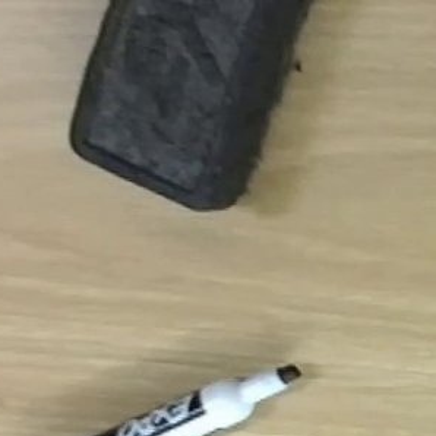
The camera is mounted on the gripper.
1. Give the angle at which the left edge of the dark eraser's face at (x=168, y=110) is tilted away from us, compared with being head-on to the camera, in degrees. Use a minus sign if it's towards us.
24
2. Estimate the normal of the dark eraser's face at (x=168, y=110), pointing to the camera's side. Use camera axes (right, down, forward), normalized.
(-0.37, 0.12, -0.92)
